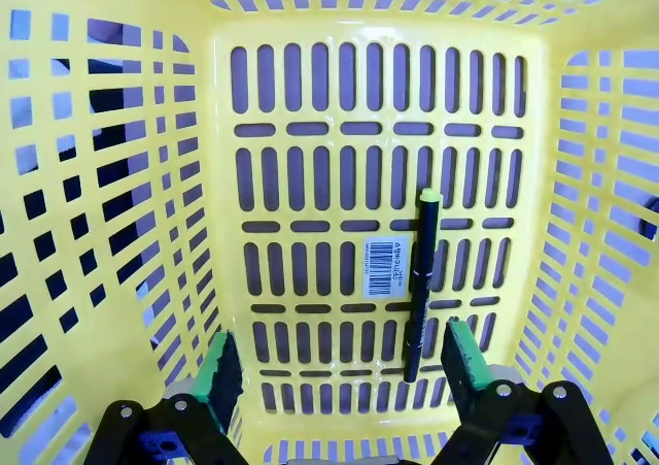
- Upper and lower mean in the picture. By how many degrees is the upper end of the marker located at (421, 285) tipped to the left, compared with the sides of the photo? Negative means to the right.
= -6
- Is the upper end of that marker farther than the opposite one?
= no
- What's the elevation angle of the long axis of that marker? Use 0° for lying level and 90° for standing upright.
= 1°
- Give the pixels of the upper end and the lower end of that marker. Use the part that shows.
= (429, 189) and (409, 382)
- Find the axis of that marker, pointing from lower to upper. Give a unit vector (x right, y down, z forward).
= [-0.02, -0.93, -0.38]
